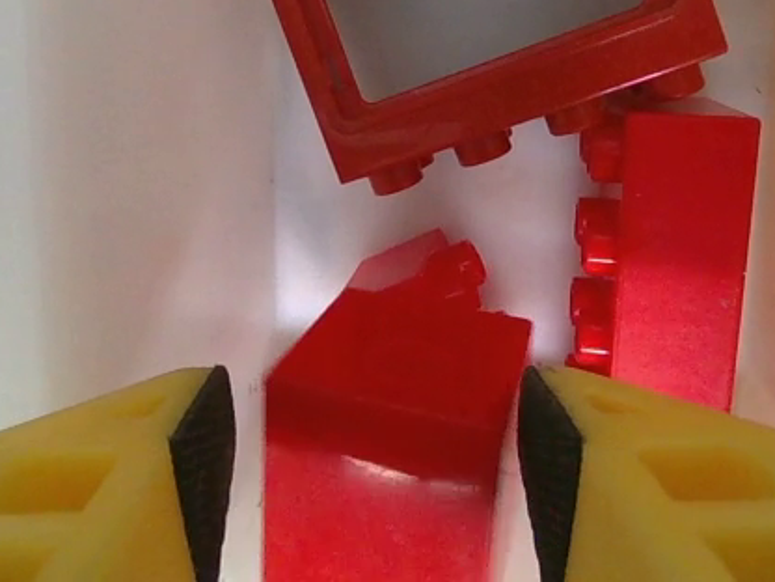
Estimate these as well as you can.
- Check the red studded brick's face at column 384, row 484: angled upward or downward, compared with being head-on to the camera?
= downward
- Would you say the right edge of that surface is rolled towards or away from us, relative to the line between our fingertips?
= towards us
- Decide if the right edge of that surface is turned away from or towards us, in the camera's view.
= towards us
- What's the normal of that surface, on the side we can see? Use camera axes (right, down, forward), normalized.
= x=-0.18, y=0.35, z=-0.92
